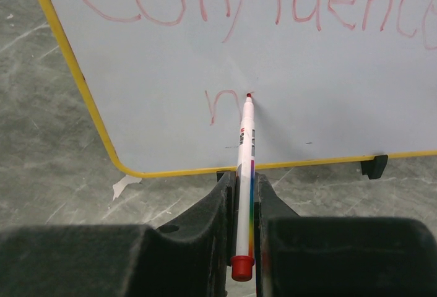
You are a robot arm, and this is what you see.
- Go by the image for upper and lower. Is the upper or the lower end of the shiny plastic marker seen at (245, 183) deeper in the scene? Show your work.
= Ends: upper (247, 93); lower (243, 281)
Axis, lower to upper (right, down, forward): x=0.10, y=-0.65, z=0.75
Result: the upper end
